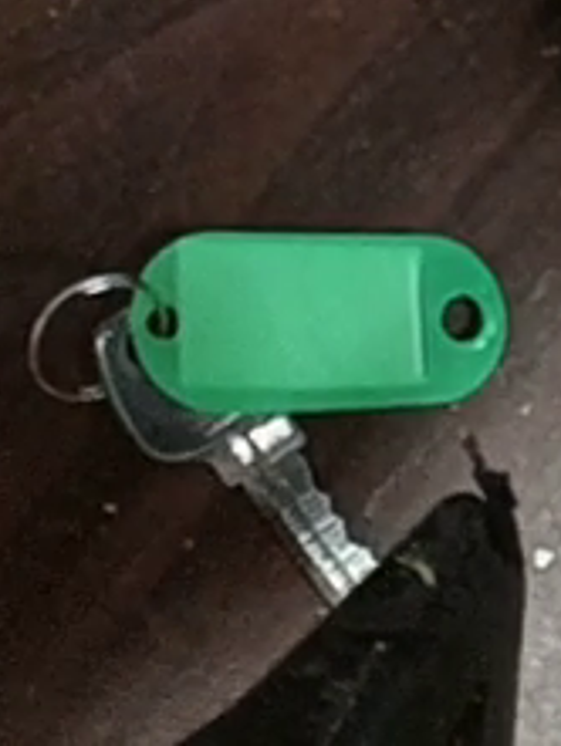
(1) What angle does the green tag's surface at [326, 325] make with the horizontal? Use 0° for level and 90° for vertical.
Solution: 3 degrees
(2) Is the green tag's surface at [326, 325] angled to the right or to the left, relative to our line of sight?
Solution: right
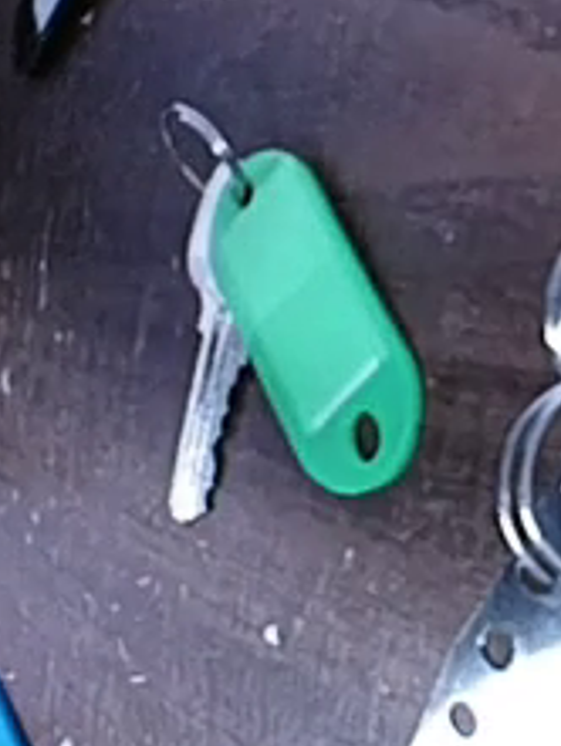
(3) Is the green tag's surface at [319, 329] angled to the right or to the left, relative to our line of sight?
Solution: left
